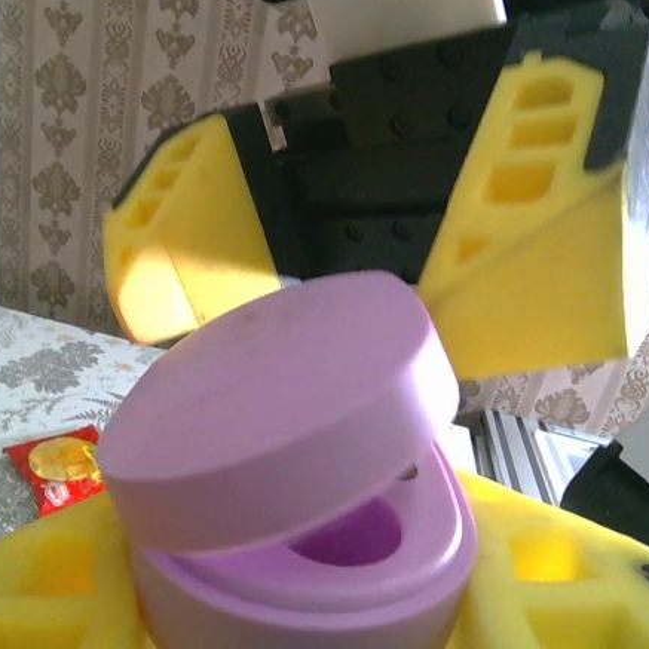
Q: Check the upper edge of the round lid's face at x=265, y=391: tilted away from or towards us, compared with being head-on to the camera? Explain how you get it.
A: Normal (right, down, forward): [-0.32, -0.87, -0.38]
Result: Away.
